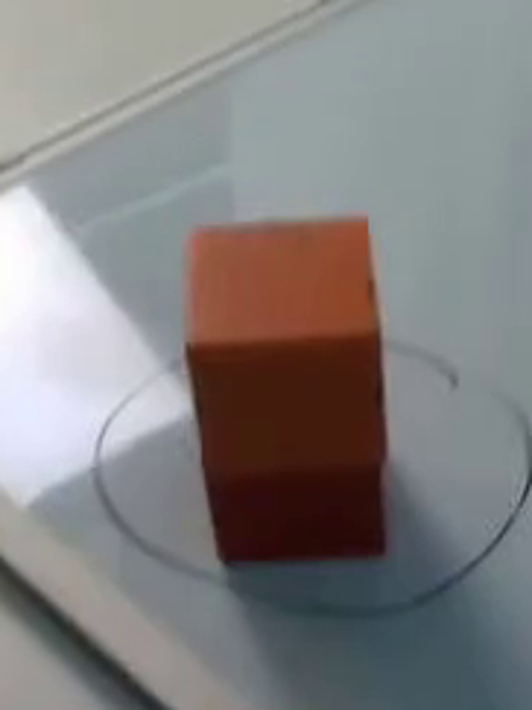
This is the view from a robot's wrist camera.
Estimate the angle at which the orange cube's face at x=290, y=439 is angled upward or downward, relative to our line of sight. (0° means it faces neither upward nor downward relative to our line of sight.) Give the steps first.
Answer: Normal (right, down, forward): (0.04, 0.73, -0.68)
Result: downward by 50°
